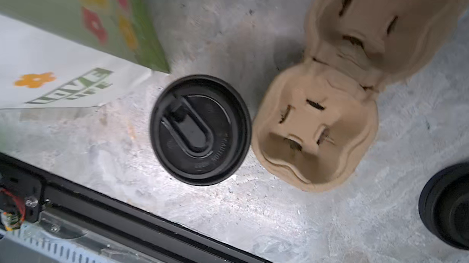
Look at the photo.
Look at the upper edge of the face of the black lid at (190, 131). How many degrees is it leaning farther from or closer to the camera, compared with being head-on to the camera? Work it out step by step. Normal (right, down, forward): [-0.07, 0.13, -0.99]
Result: closer by 8 deg
